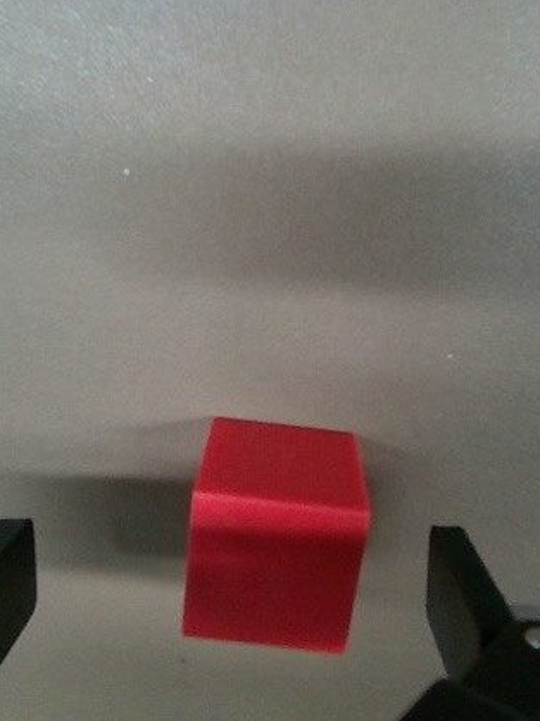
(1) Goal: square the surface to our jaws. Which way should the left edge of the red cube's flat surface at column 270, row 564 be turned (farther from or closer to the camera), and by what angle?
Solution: Turn it closer to the camera by 1°.
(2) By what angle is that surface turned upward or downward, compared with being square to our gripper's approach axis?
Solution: Down by 9°.
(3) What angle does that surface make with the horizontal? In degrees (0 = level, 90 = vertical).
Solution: 2°.
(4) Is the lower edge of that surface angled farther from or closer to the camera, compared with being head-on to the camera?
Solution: Farther.
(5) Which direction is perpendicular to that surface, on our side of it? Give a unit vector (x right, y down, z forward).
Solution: [-0.03, 0.30, -0.95]
